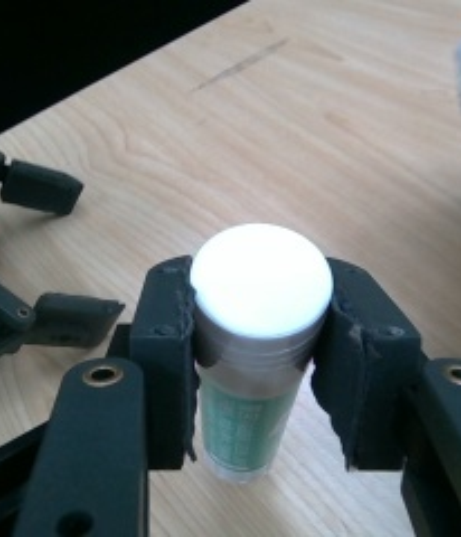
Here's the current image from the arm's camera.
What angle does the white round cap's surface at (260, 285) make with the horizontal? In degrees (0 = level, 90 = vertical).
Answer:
7°
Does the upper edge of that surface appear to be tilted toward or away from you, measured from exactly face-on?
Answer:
away from me
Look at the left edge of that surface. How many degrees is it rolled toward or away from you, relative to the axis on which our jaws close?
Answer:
3° away from me
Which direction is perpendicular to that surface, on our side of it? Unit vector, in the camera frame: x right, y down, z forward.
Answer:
(-0.02, -0.63, -0.78)
